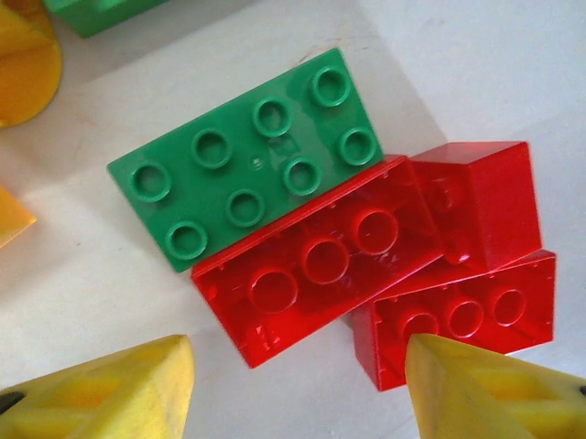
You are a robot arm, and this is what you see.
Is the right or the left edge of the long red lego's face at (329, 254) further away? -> right
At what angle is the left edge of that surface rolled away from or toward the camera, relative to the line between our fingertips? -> toward by 11°
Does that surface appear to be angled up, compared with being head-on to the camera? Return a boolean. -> false
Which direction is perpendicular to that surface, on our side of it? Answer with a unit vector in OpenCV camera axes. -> x=0.18, y=0.17, z=-0.97
